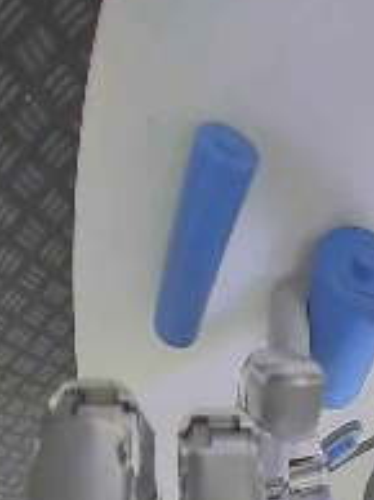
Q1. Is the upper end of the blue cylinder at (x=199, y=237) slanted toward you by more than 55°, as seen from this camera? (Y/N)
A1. N

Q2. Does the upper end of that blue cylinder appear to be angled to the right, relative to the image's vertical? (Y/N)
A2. Y

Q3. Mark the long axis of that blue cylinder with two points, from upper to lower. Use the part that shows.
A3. (x=237, y=132) and (x=169, y=344)

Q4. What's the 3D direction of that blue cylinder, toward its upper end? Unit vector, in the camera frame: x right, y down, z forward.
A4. x=0.27, y=-0.75, z=-0.60

